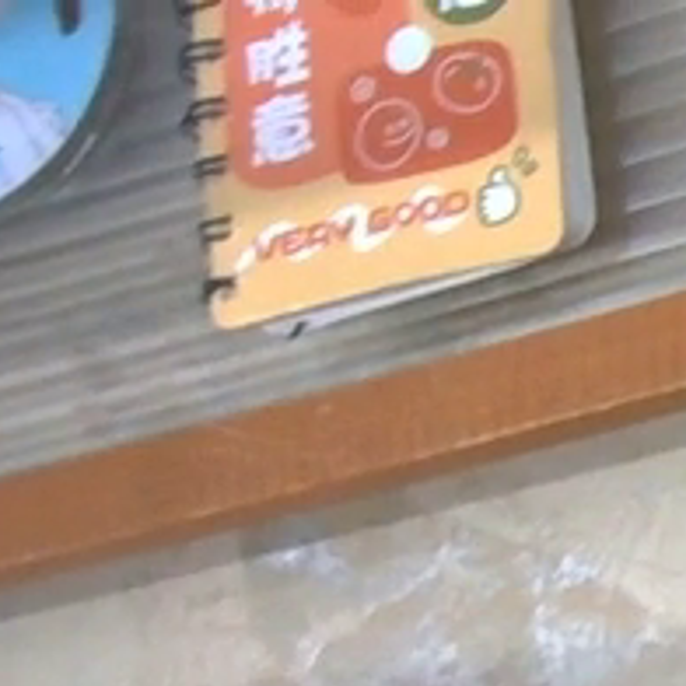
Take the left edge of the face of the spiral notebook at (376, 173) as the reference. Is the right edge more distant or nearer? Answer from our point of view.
Nearer

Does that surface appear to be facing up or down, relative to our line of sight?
Up

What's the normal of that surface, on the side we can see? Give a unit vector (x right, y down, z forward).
x=-0.69, y=-0.33, z=-0.65

